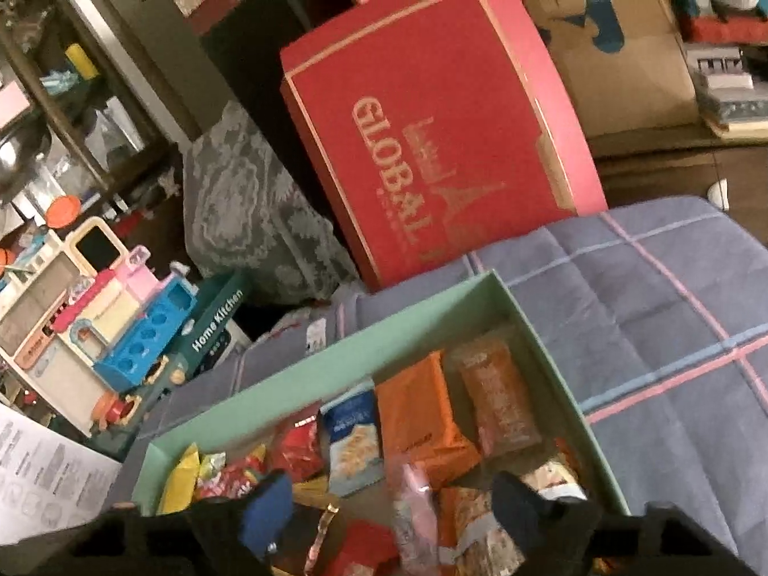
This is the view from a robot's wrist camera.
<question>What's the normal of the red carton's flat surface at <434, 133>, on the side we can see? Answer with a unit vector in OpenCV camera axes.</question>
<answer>x=-0.32, y=0.33, z=-0.89</answer>
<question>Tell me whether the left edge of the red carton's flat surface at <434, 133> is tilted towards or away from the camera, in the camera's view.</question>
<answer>Away</answer>
